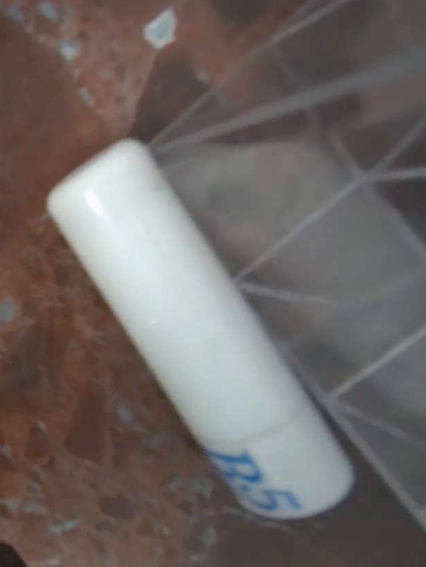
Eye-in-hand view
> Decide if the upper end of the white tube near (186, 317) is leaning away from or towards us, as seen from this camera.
Towards.
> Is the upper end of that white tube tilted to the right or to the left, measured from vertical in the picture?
Left.
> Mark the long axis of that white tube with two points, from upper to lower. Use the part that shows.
(84, 164) and (318, 512)
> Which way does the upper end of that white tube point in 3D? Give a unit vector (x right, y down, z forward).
x=-0.48, y=-0.81, z=-0.35
